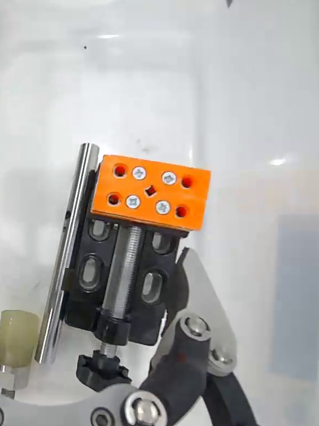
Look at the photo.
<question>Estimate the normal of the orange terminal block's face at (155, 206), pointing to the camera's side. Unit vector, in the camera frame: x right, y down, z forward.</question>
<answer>(0.28, -0.14, -0.95)</answer>
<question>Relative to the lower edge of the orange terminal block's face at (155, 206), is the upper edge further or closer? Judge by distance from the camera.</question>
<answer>Further.</answer>
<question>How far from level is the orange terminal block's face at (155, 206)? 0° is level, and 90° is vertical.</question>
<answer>1 degree.</answer>
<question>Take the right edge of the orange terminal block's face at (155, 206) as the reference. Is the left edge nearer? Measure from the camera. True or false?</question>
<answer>True.</answer>
